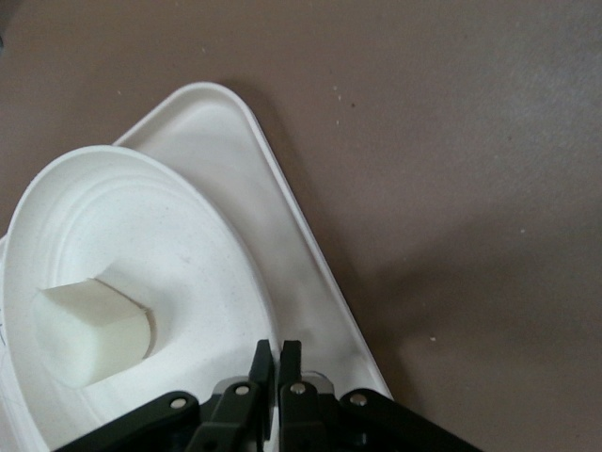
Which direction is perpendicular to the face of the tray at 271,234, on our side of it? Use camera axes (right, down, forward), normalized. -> [-0.38, 0.09, -0.92]
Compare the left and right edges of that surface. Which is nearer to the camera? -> Right
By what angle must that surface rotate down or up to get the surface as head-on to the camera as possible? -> Turn it up by 7 degrees
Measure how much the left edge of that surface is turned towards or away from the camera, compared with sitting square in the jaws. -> Away by 23 degrees
